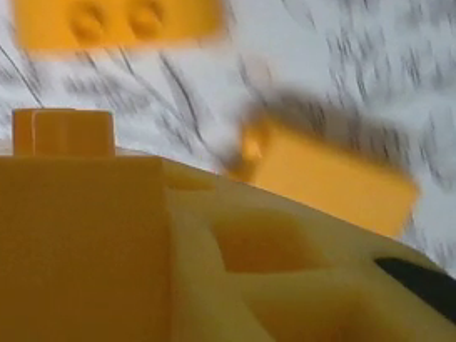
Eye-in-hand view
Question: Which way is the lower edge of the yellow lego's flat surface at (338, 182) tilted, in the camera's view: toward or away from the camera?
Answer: away from the camera

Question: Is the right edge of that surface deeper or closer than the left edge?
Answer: deeper

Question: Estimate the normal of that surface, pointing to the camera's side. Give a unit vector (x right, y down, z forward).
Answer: [0.12, 0.31, -0.94]

